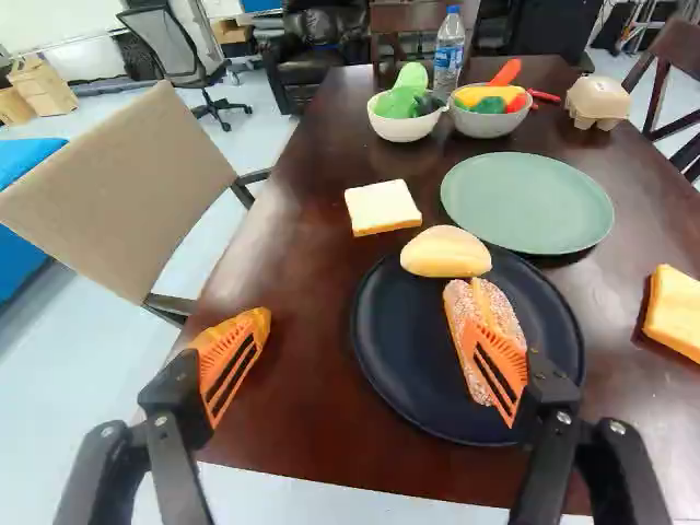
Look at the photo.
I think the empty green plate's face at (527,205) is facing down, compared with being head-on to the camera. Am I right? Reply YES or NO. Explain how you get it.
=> Normal (right, down, forward): [-0.13, -0.61, -0.78]
Result: NO
